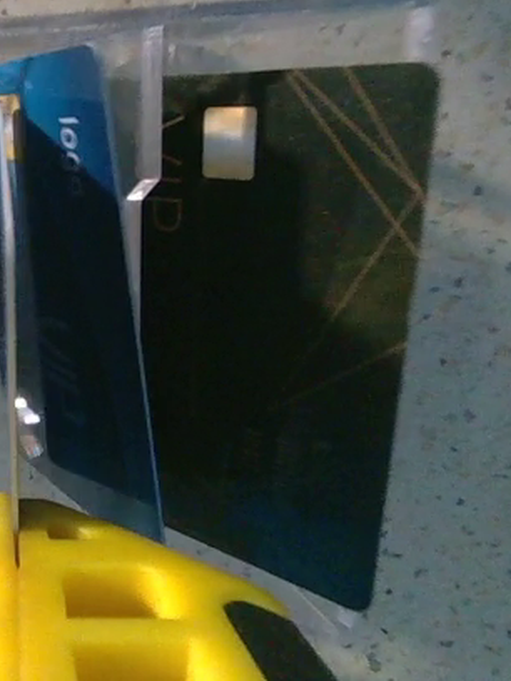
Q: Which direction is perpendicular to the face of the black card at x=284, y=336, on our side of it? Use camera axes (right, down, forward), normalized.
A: (-0.34, 0.32, -0.88)
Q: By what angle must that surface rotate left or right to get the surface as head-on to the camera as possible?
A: Turn it right by 18°
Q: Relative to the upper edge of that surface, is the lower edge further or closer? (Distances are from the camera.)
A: Further
